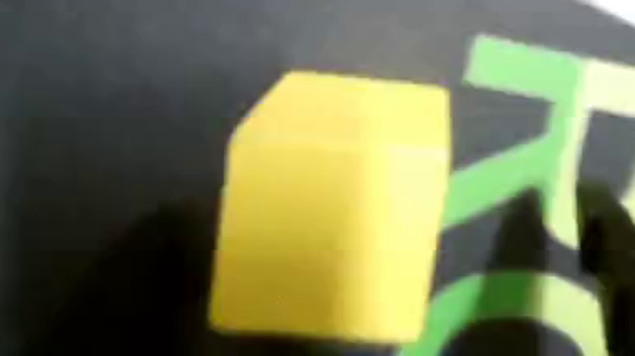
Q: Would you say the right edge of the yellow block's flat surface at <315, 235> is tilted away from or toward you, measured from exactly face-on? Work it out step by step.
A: Normal (right, down, forward): [-0.17, 0.39, -0.91]
Result: toward
